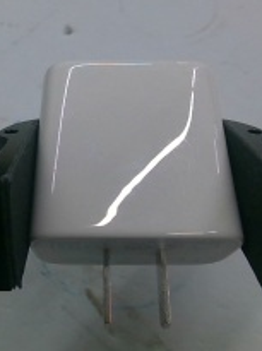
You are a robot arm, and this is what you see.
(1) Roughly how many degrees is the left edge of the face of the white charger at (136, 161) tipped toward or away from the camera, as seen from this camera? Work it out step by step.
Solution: Normal (right, down, forward): (0.05, -0.34, -0.94)
Result: Toward the camera by 4 degrees.
